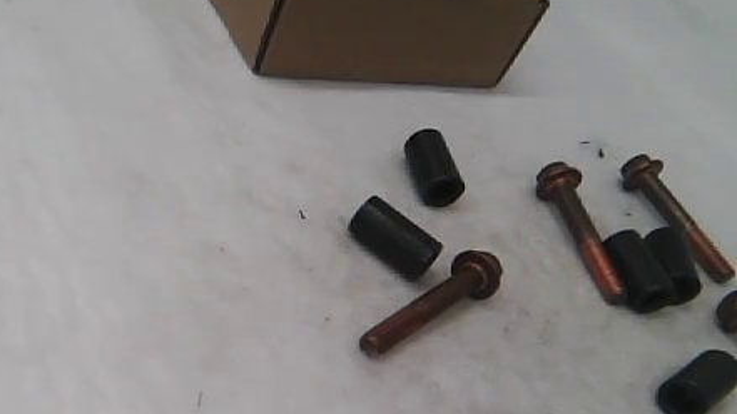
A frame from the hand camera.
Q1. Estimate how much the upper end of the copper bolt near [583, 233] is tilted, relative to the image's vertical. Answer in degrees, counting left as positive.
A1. 27

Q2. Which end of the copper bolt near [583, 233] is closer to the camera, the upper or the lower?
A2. lower

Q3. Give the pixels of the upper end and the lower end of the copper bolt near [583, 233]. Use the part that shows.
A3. [547, 164] and [620, 303]

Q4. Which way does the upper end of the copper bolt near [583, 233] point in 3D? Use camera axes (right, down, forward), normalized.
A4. (-0.23, -0.71, 0.66)

